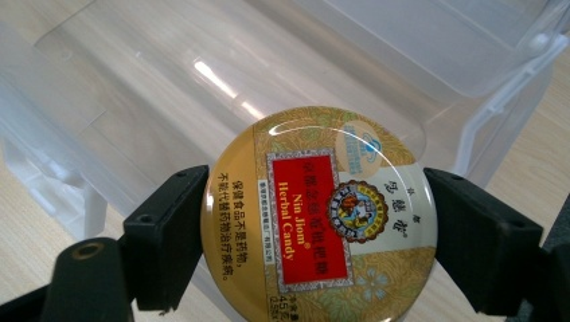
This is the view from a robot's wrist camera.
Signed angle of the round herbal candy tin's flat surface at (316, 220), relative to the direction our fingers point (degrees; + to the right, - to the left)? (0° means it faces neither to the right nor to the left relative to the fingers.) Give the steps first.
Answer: Normal (right, down, forward): [0.01, -0.20, -0.98]
Fingers: [-0.01, -0.31, 0.95]
Result: 0
